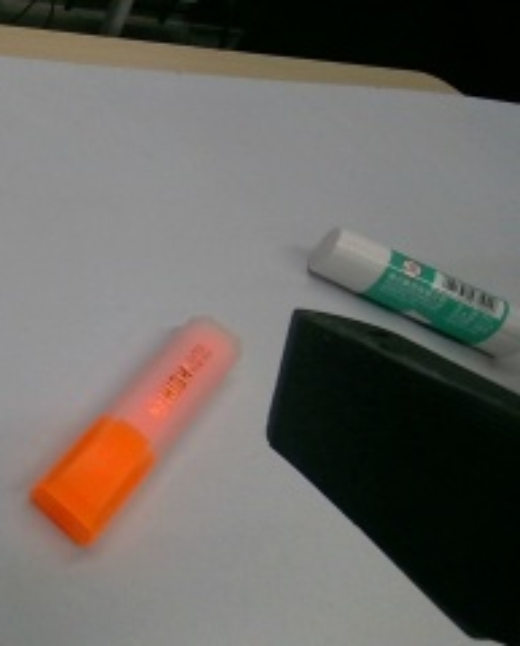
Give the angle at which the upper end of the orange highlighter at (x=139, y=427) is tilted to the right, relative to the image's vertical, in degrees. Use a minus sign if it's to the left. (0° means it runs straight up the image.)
40
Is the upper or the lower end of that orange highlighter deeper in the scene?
the upper end
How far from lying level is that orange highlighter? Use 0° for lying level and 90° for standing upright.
0°
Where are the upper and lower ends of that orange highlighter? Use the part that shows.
(x=222, y=327) and (x=58, y=525)
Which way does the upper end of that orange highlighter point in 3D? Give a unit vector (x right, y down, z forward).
x=0.32, y=-0.47, z=0.82
